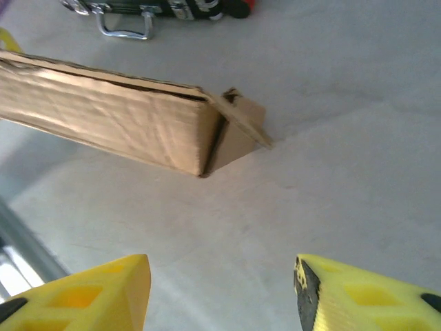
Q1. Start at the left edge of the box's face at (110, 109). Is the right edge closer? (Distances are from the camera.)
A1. yes

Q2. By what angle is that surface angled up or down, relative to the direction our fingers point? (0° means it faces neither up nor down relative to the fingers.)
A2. down by 7°

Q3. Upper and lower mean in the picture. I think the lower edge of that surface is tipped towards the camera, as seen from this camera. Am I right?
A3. no

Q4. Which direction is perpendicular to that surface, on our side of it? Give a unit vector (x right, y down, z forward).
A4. [-0.41, 0.50, -0.76]

